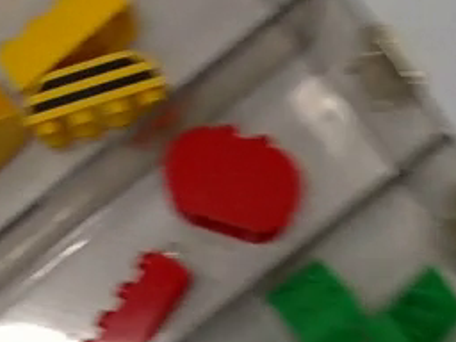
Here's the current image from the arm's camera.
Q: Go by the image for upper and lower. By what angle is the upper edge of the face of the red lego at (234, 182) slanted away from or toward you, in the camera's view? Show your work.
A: Normal (right, down, forward): [0.01, -0.27, -0.96]
Result: 15 degrees away
